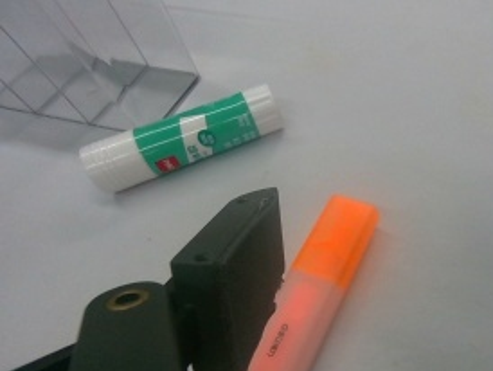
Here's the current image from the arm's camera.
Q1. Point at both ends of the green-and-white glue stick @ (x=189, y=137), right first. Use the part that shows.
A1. (x=276, y=103) and (x=89, y=176)

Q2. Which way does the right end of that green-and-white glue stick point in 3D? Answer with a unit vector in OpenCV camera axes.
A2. [0.91, -0.42, -0.05]

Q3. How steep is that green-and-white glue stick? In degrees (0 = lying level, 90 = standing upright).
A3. 1 degree

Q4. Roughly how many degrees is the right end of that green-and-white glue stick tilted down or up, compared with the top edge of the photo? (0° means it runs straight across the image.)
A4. Up by 21 degrees

